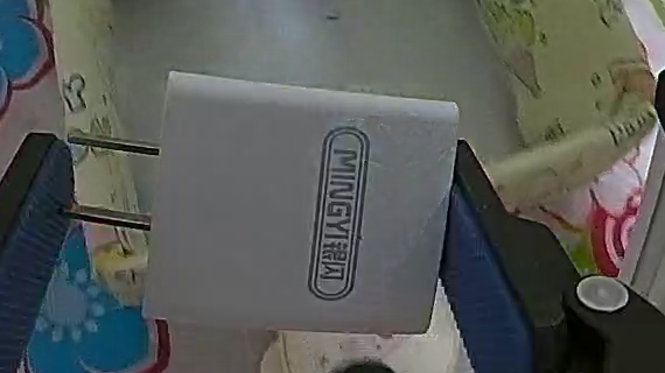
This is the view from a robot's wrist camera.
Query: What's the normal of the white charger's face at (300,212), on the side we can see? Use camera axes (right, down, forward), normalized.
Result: x=0.16, y=0.16, z=-0.97
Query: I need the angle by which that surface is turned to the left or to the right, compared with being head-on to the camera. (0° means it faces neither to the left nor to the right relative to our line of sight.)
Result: Right by 7°.
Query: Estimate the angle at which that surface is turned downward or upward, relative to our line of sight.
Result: Down by 12°.
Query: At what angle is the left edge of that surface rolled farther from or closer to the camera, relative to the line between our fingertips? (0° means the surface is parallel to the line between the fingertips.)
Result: Closer by 1°.
